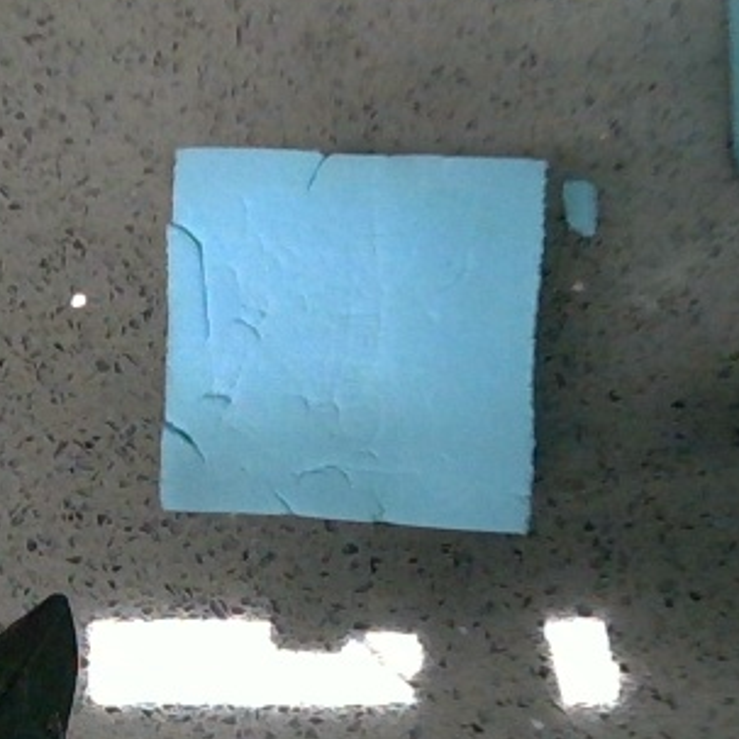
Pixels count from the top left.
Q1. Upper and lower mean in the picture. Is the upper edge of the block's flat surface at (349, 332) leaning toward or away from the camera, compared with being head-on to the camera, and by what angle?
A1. 7° away

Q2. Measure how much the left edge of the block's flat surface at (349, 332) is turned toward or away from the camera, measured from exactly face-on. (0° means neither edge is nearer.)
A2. 8° away

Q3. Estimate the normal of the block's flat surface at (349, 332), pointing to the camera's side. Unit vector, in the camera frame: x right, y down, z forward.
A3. (-0.11, -0.08, -0.99)

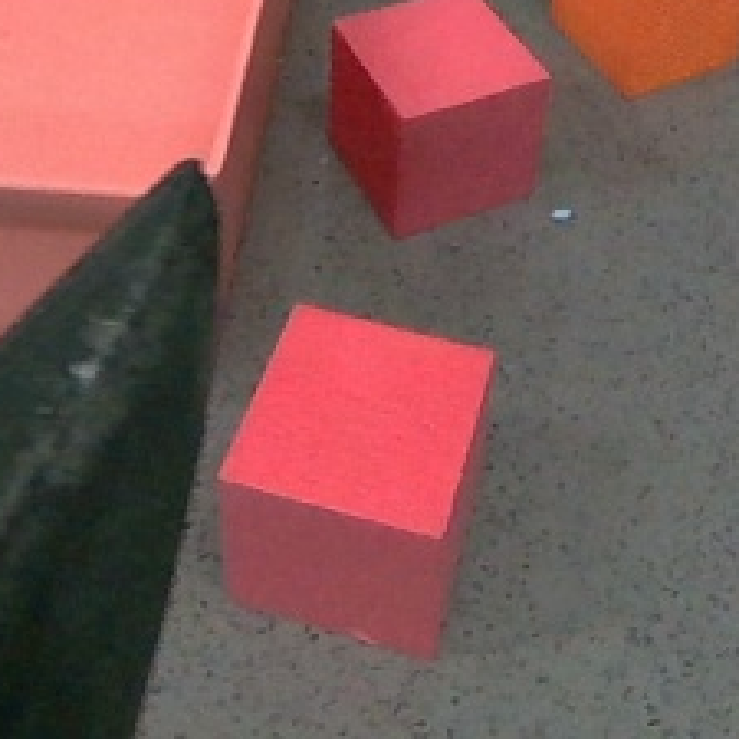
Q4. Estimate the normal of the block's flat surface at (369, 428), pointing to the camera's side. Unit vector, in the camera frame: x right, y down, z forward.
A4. (0.03, -0.59, -0.80)

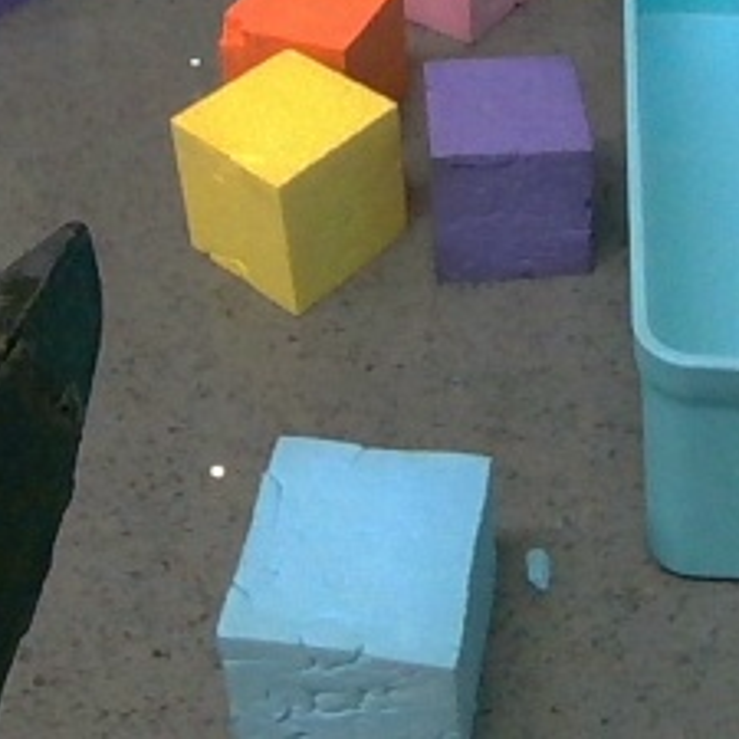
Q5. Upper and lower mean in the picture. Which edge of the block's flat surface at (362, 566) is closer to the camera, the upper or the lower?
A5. Lower

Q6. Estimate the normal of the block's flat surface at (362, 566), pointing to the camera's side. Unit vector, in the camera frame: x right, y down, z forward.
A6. (-0.08, -0.67, -0.74)

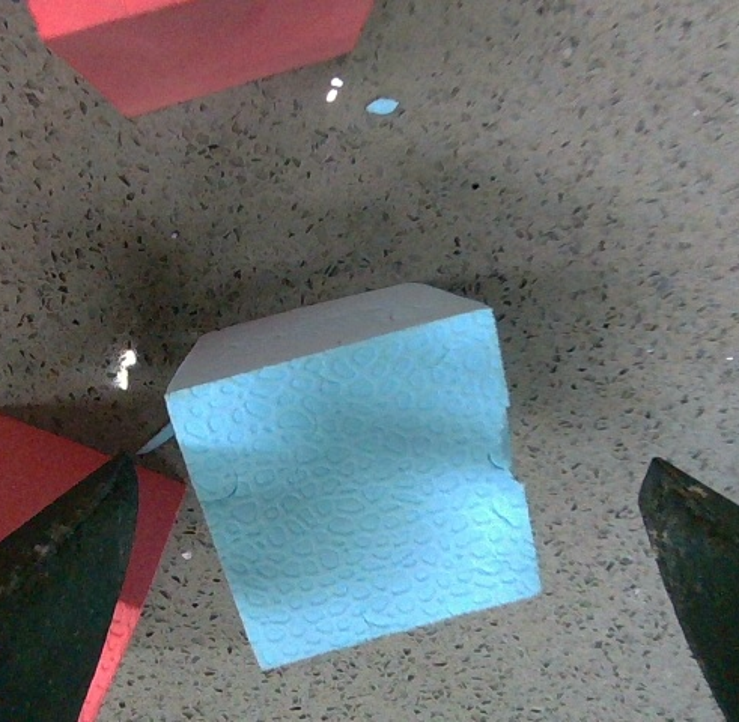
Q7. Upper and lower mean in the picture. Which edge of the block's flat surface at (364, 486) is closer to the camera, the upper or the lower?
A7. Upper

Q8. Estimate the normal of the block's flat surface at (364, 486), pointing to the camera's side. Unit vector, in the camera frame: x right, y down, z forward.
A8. (0.15, 0.19, -0.97)

